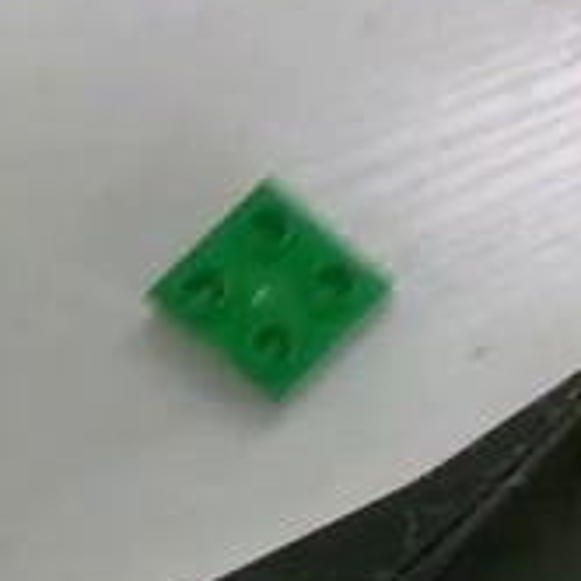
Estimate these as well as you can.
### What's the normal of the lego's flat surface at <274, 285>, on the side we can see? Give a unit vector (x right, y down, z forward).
x=-0.05, y=-0.14, z=-0.99

